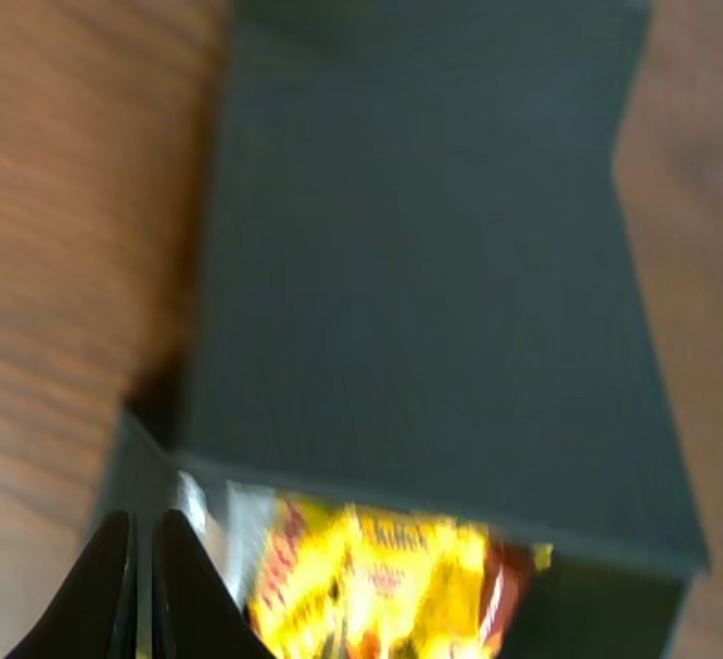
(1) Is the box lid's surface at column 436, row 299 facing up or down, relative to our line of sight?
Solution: Up.
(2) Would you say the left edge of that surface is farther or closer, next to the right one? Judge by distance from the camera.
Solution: Closer.
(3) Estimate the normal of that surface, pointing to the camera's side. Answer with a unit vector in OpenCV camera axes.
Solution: (0.59, -0.37, -0.72)
